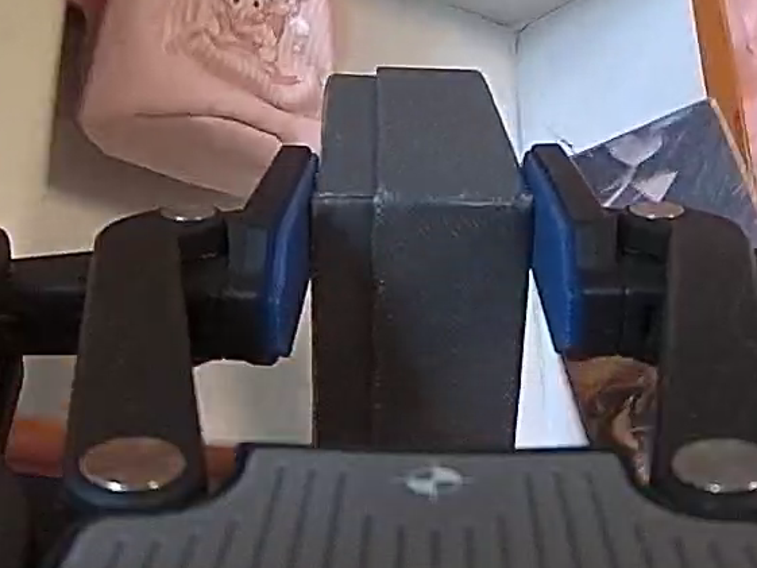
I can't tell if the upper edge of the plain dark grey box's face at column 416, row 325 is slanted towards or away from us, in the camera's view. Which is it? towards us
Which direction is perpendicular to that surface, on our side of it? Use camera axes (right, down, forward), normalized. (-0.04, 0.49, -0.87)
